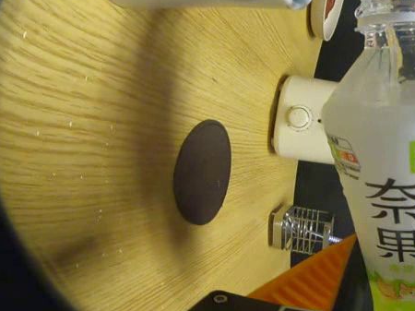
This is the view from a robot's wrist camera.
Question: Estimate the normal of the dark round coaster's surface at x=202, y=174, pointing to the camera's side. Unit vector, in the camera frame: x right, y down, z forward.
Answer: x=0.83, y=0.18, z=-0.52

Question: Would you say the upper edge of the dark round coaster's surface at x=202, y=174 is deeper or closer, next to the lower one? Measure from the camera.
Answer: closer

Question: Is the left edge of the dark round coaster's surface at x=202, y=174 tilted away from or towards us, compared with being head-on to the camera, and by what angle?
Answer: towards by 58 deg

